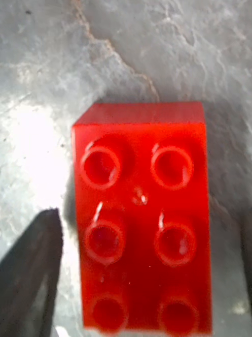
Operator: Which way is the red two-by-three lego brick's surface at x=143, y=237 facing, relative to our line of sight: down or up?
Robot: down
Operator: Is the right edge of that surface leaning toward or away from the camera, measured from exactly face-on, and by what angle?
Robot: toward by 8°
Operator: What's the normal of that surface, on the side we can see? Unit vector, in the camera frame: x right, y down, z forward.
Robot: [-0.16, 0.39, -0.91]
